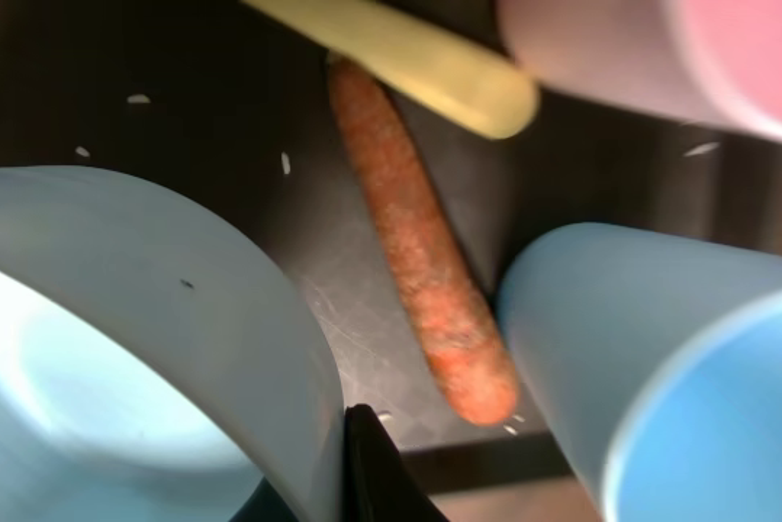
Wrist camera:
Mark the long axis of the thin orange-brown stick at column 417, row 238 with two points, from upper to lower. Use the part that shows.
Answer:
column 339, row 58 and column 495, row 422
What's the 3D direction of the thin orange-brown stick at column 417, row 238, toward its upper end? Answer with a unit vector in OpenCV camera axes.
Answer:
x=-0.39, y=-0.89, z=-0.24
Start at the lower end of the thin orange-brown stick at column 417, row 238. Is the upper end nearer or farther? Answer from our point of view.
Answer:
Nearer
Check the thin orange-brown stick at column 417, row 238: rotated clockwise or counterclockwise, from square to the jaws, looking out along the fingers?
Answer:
CCW
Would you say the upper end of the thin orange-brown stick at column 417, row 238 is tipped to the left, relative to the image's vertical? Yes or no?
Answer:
Yes
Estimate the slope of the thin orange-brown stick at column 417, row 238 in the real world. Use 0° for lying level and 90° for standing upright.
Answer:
7°
